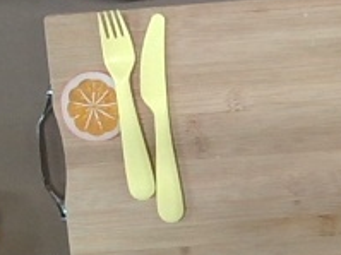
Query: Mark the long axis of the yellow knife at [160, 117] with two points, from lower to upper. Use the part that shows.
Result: [173, 221] and [147, 15]
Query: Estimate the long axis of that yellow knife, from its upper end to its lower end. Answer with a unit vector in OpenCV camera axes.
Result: (0.13, 0.98, 0.18)
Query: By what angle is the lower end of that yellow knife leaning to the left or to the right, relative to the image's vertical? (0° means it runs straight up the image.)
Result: Right by 7 degrees
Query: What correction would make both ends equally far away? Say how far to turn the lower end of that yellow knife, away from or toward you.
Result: Turn it toward me by 10 degrees
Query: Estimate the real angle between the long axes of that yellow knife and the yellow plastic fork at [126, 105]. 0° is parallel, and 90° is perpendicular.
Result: 3 degrees
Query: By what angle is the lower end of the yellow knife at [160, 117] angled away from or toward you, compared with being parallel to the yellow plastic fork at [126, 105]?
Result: 0 degrees
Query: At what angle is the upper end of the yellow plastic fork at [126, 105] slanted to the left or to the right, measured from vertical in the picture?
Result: Left by 10 degrees
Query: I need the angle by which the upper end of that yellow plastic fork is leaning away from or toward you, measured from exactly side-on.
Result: Toward by 8 degrees
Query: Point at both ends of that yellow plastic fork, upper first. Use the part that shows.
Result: [109, 11] and [144, 199]
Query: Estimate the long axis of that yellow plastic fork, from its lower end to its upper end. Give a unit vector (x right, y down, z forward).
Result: (-0.18, -0.97, -0.18)
